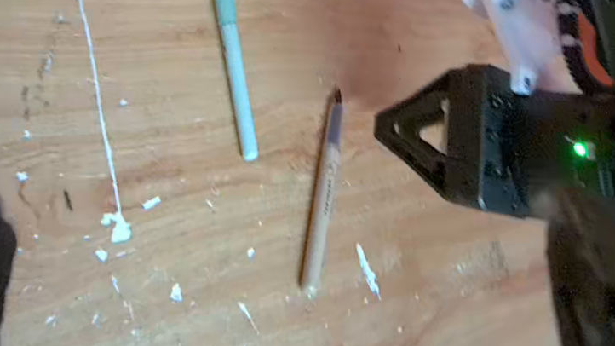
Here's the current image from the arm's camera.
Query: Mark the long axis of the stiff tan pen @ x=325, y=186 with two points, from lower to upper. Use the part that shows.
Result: x=308, y=297 and x=340, y=89
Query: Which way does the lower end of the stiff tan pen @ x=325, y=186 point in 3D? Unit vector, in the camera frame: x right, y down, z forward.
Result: x=-0.20, y=0.93, z=-0.30
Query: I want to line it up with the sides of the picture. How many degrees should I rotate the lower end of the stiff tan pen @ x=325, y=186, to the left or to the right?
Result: turn it 9° right
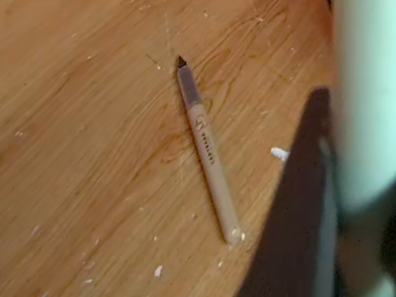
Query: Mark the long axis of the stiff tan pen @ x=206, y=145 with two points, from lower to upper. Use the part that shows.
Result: x=236, y=244 and x=179, y=57
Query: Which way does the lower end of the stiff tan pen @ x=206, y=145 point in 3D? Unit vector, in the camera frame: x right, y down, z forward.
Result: x=0.33, y=0.81, z=-0.48
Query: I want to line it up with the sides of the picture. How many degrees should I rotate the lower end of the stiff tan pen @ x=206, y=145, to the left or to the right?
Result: turn it 17° left
